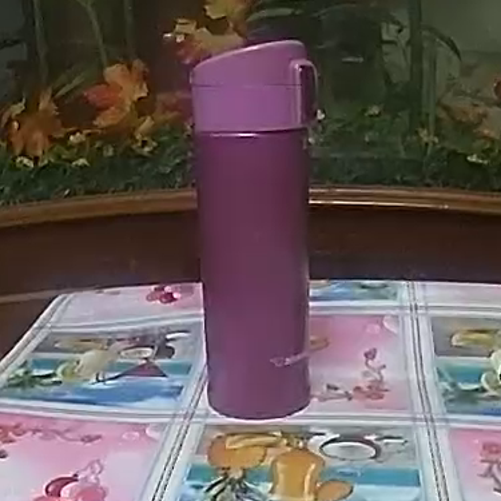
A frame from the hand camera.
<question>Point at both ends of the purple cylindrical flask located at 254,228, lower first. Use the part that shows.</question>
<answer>265,418 and 243,41</answer>
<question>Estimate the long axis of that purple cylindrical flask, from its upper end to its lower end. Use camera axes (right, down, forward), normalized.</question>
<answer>[0.06, 0.97, 0.25]</answer>
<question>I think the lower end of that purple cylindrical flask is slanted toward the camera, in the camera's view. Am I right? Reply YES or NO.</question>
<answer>NO</answer>
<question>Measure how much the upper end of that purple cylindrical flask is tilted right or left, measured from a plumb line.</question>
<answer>left by 1 deg</answer>
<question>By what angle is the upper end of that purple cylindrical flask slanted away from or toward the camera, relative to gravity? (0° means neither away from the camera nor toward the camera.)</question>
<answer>toward by 1 deg</answer>
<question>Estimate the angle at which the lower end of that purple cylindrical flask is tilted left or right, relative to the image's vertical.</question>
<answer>right by 3 deg</answer>
